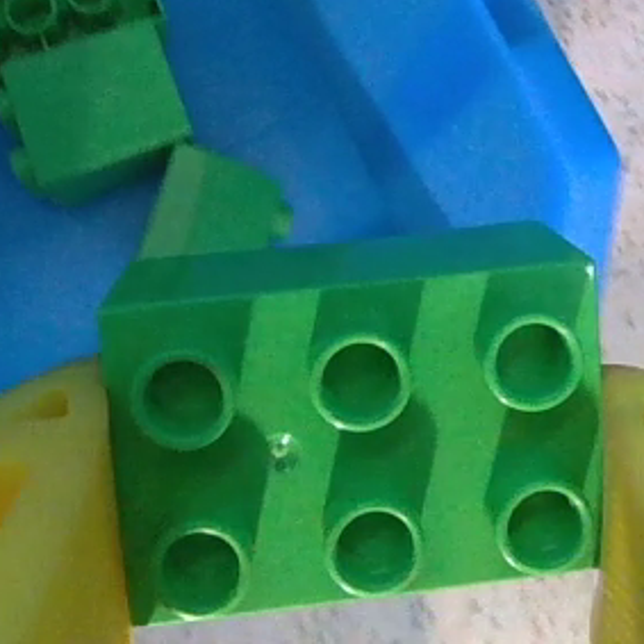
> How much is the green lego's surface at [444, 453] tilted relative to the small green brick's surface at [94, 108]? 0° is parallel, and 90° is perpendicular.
21°
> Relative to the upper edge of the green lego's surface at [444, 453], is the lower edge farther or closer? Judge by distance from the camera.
farther
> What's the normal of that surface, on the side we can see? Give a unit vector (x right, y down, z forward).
(0.01, 0.34, -0.94)
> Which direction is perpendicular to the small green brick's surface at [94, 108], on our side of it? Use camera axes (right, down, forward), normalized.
(0.11, 0.00, -0.99)
